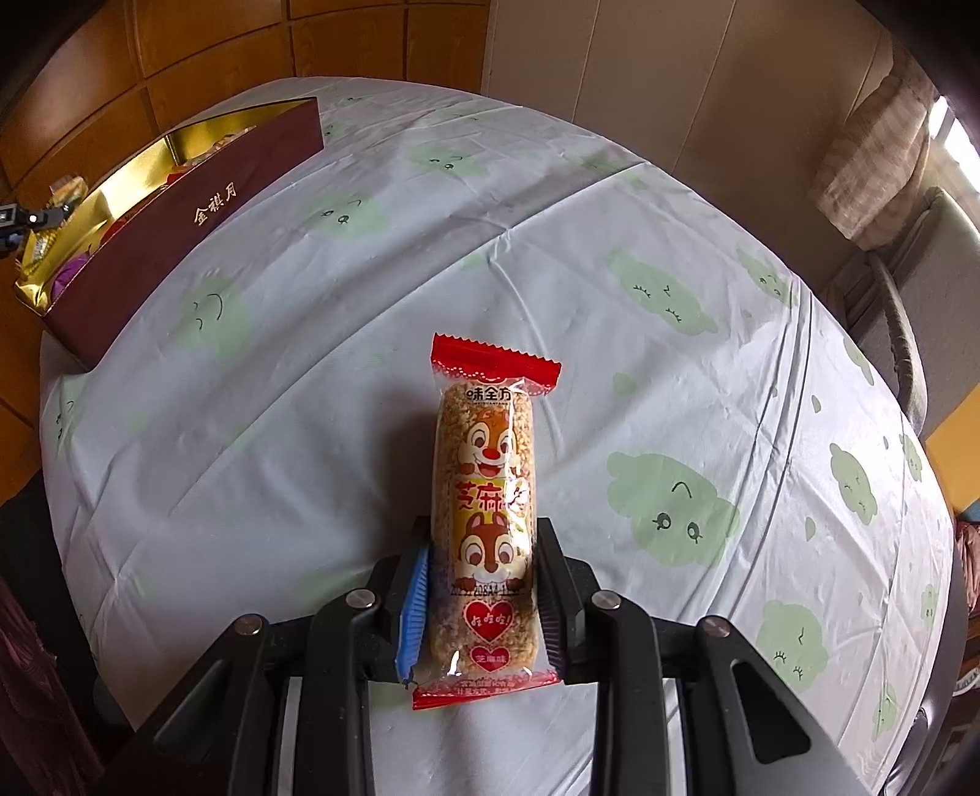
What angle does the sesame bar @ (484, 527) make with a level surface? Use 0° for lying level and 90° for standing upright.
4 degrees
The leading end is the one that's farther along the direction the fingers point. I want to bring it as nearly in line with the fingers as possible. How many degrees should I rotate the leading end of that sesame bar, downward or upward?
turn it 54 degrees downward
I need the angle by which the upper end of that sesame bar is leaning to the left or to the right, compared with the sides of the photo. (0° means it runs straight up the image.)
2 degrees to the right
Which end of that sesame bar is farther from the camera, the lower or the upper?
the upper end
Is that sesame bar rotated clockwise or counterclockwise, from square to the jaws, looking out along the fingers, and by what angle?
2 degrees clockwise
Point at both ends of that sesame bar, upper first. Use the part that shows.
(489, 336) and (477, 714)
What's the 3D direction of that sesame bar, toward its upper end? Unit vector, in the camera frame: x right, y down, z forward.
(0.02, -0.90, 0.44)
